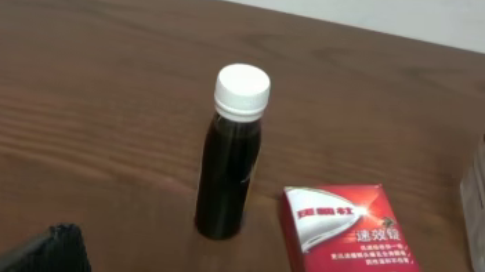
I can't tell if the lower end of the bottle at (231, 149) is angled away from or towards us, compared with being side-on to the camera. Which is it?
away from us
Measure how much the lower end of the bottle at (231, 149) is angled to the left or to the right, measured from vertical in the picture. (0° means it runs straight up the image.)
to the left by 11 degrees
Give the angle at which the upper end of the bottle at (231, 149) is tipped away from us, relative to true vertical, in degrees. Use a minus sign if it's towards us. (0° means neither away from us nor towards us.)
2
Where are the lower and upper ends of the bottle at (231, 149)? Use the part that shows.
(213, 239) and (247, 65)
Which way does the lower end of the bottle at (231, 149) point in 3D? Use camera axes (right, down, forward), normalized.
(-0.16, 0.77, 0.62)
